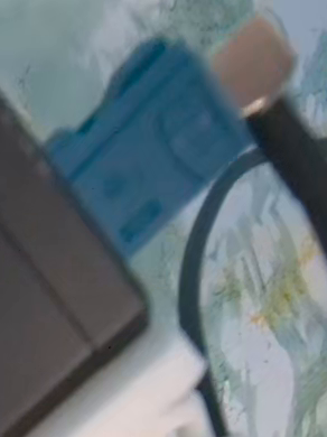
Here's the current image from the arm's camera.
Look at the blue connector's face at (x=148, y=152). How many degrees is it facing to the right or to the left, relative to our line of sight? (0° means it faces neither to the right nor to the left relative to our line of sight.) 20° right
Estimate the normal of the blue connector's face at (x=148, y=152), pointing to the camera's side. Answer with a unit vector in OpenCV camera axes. (0.36, -0.04, -0.93)
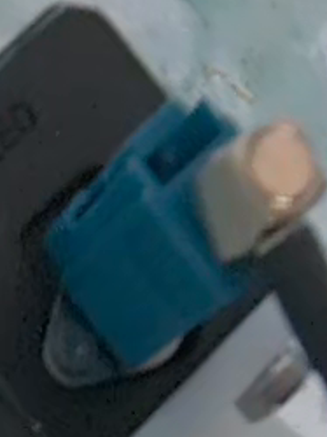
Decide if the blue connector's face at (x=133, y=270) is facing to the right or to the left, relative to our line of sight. left
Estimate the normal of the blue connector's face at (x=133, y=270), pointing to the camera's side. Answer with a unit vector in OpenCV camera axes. (-0.60, 0.51, -0.62)
